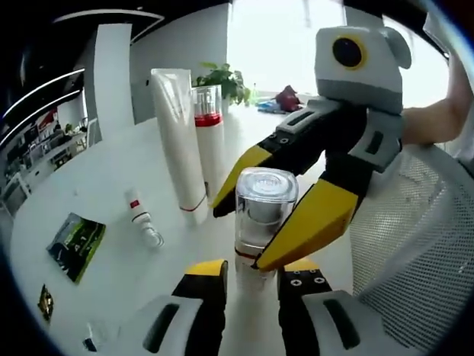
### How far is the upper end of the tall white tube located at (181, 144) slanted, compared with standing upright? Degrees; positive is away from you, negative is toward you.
3

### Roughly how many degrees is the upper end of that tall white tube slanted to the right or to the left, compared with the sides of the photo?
to the left by 11 degrees

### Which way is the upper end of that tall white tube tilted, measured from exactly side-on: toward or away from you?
toward me

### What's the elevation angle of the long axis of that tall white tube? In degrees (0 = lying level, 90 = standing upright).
87 degrees

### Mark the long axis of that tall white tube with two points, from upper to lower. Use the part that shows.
(170, 65) and (201, 223)

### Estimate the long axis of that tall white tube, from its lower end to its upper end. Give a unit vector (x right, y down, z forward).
(-0.08, -0.86, -0.50)

